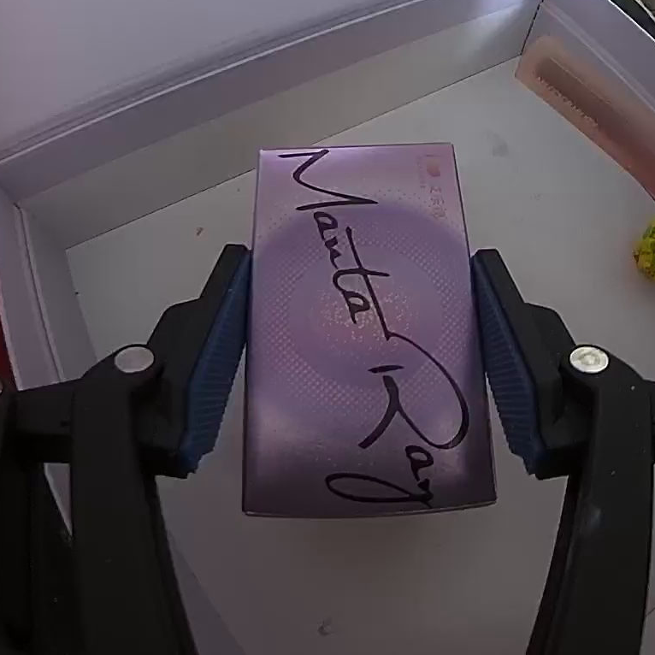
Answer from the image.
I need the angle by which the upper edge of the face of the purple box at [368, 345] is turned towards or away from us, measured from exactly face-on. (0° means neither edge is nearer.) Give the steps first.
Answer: Normal (right, down, forward): [-0.02, -0.27, -0.96]
Result: Away by 14°
